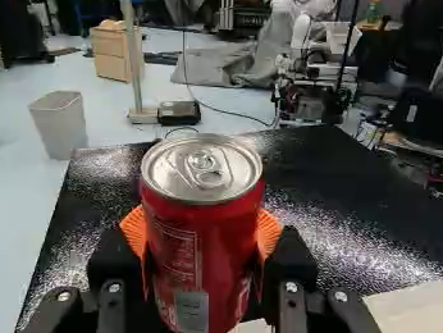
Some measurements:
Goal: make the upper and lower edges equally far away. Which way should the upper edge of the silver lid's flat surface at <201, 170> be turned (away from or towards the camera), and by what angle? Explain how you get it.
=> Normal (right, down, forward): (0.07, -0.78, -0.62)
Result: turn it 50 deg towards the camera
